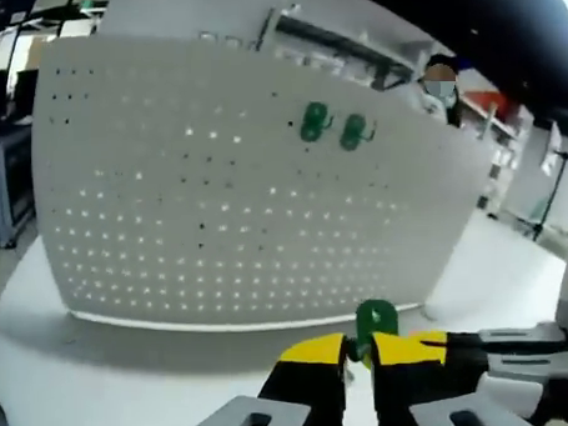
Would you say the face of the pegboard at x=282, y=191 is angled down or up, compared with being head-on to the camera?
Down.

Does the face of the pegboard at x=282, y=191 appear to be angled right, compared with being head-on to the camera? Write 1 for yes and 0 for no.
1

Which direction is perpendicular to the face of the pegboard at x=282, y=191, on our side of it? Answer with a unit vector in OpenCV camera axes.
(0.25, 0.44, -0.86)

